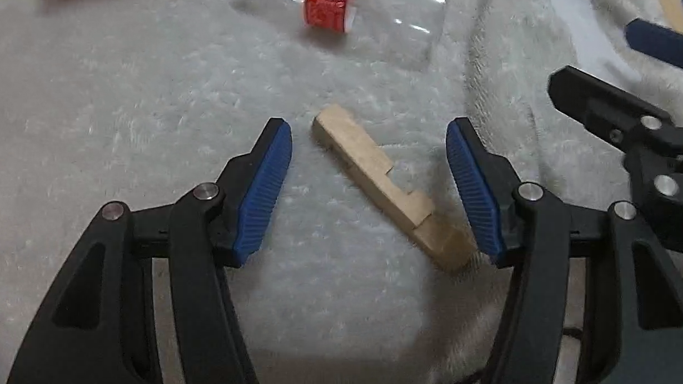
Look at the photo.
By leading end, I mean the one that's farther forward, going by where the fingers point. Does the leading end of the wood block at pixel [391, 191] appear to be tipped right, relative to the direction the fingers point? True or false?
False.

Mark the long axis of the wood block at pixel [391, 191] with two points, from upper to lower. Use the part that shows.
[321, 110] and [465, 267]

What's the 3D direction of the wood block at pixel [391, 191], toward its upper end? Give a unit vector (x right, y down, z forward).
x=-0.64, y=-0.77, z=0.04

